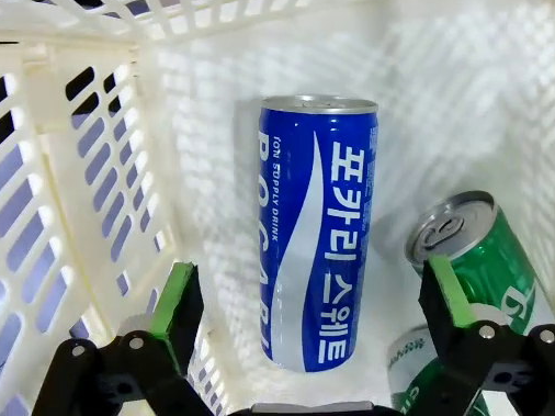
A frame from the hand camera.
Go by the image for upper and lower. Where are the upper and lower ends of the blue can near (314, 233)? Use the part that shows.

(323, 95) and (304, 371)

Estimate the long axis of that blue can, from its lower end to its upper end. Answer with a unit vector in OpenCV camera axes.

[0.04, -0.94, -0.34]

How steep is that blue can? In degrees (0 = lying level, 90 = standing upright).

2°.

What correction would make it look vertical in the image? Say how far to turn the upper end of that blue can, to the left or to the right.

Turn it 4° left.

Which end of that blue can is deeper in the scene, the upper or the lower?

Lower.

